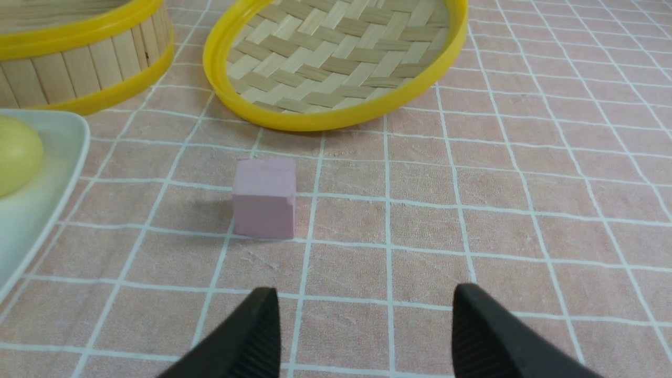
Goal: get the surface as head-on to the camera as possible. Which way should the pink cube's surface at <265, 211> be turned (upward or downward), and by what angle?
Turn it 45° up.
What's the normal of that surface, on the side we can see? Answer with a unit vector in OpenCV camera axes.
[-0.04, 0.67, -0.74]
